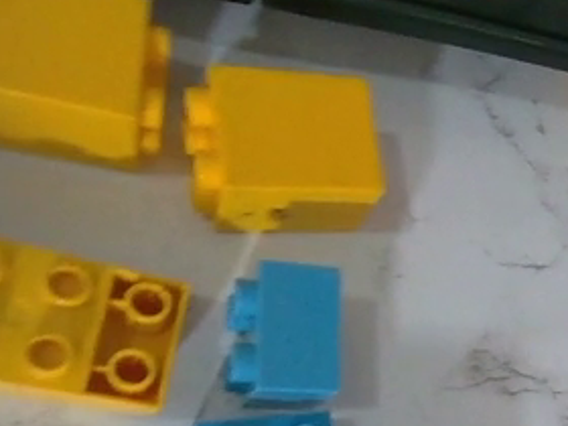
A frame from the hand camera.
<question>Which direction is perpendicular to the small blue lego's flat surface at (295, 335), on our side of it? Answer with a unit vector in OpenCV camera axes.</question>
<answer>(0.17, -0.35, -0.92)</answer>
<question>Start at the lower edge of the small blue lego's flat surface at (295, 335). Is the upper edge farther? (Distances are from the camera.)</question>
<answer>Yes</answer>
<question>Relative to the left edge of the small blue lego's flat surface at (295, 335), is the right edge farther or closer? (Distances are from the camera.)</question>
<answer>Farther</answer>
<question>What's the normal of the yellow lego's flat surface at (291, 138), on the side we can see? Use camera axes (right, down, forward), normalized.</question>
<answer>(0.16, -0.34, -0.93)</answer>
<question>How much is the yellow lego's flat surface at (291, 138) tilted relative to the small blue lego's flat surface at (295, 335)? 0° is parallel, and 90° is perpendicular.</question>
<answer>1 degree</answer>
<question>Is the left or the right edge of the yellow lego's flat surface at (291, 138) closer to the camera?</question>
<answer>The left edge</answer>
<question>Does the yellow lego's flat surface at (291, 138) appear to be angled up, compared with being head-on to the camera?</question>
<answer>Yes</answer>
